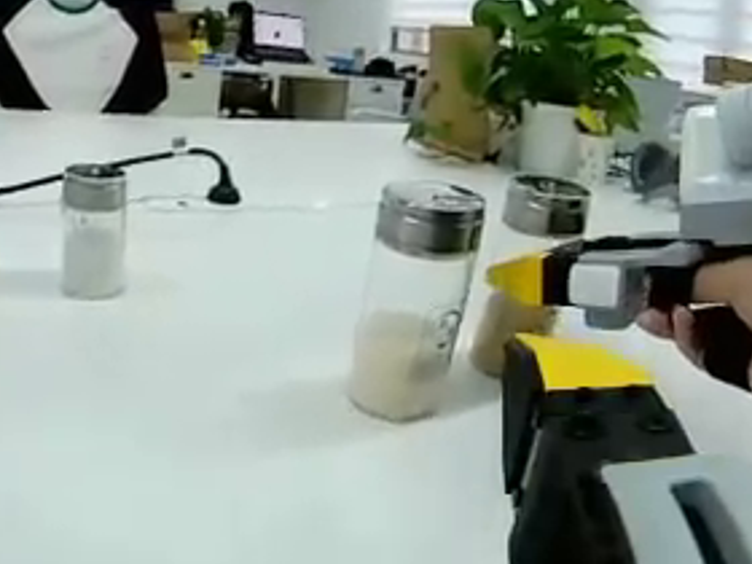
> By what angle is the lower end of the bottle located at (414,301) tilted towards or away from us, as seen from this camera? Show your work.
Ends: lower (385,418); upper (437,182)
Axis, upper to lower (right, down, forward): (-0.16, 0.91, 0.39)
Result: away by 25°
